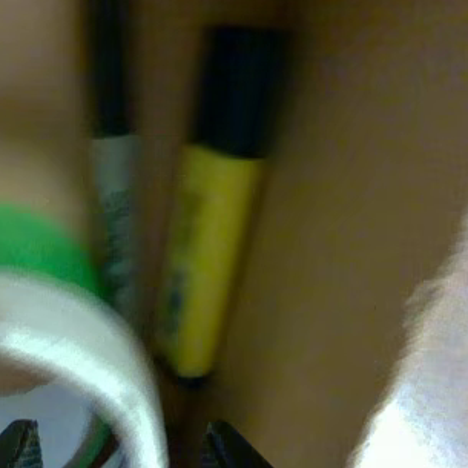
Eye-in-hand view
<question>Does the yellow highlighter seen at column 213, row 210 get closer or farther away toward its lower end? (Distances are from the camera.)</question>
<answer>Farther away.</answer>
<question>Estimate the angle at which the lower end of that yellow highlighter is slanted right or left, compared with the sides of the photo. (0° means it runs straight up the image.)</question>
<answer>12° left.</answer>
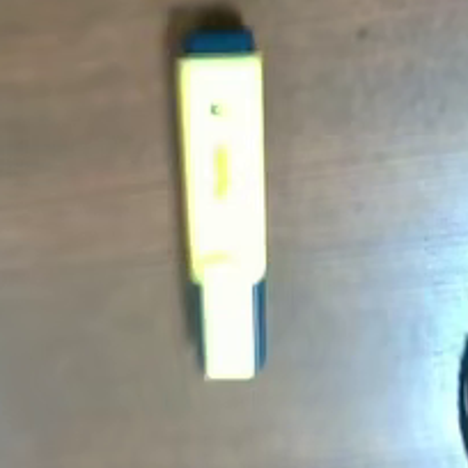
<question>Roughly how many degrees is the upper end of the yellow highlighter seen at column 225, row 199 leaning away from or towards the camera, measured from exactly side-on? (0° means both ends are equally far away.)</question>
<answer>20° towards the camera.</answer>
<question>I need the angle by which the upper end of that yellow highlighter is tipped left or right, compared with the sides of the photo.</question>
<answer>3° left.</answer>
